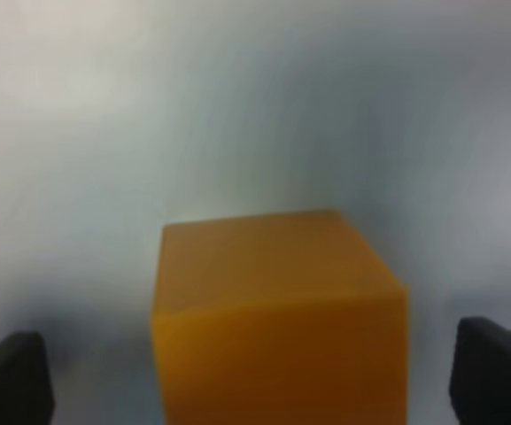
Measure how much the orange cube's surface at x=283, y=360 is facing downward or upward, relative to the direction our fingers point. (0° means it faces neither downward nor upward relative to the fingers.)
6° up
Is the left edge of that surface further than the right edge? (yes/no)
No
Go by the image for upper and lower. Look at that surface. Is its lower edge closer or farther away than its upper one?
Farther away
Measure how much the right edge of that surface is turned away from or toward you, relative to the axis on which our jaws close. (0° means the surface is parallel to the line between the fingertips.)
6° away
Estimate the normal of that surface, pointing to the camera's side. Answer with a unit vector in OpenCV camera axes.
x=0.15, y=0.28, z=-0.95
